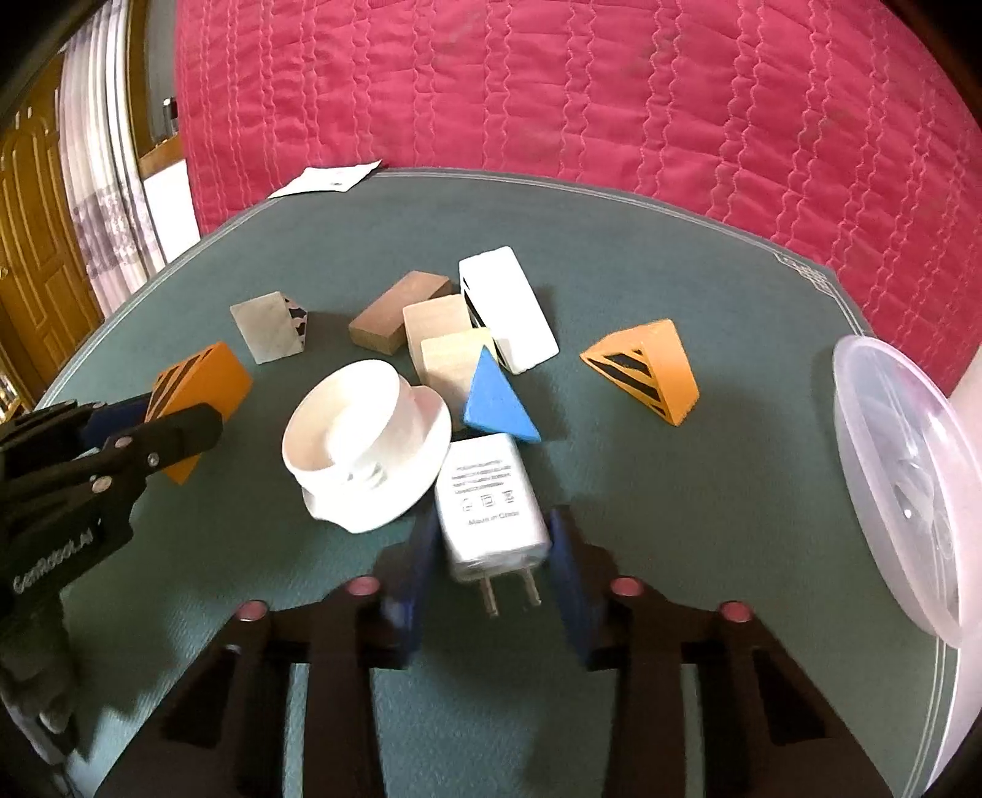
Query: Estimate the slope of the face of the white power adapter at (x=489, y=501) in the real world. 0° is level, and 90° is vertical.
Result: 4°
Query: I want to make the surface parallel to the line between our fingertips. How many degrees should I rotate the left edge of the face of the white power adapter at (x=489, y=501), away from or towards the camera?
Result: turn it towards the camera by 3°
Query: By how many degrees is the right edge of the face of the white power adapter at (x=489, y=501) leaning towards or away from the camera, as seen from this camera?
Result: towards by 4°
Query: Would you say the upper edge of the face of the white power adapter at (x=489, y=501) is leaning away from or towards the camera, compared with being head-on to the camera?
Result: away
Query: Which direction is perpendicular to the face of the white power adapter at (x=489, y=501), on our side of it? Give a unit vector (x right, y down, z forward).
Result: (-0.06, -0.68, -0.73)
